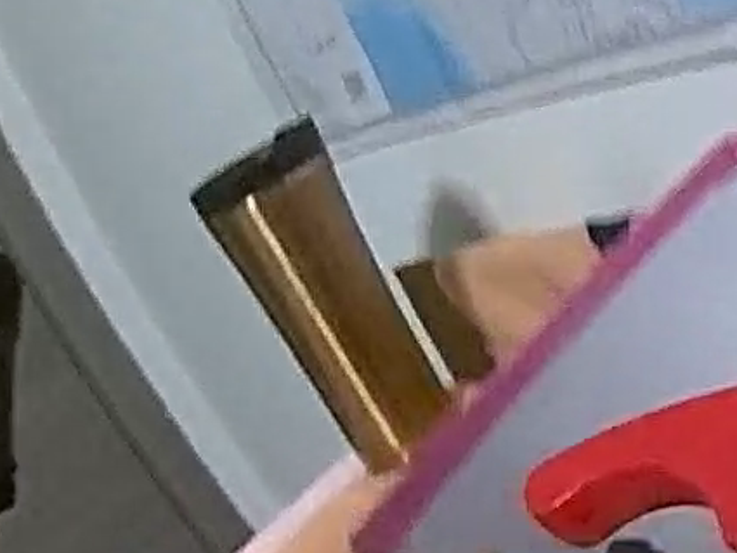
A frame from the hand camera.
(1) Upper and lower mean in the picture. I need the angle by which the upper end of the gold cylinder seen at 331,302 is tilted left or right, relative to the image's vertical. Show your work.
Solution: Ends: upper 248,149; lower 421,453
Result: Left by 30°.
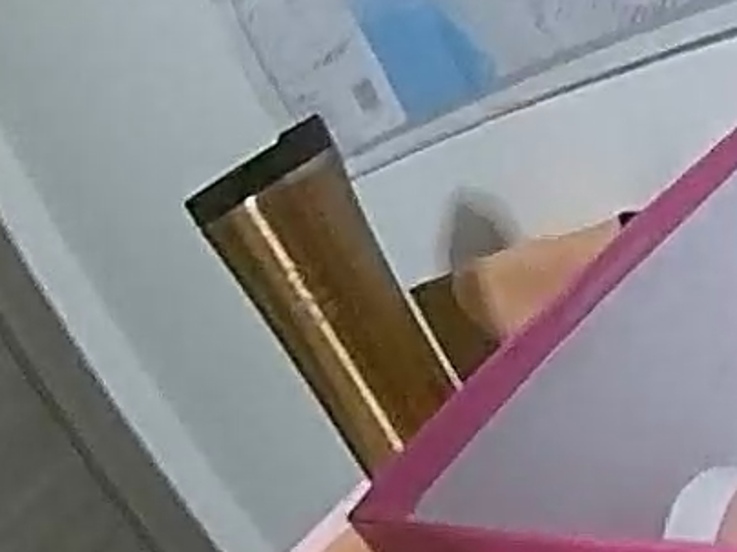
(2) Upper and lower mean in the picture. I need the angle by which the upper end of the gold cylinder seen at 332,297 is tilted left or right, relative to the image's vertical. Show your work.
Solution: Ends: upper 254,151; lower 416,442
Result: Left by 29°.
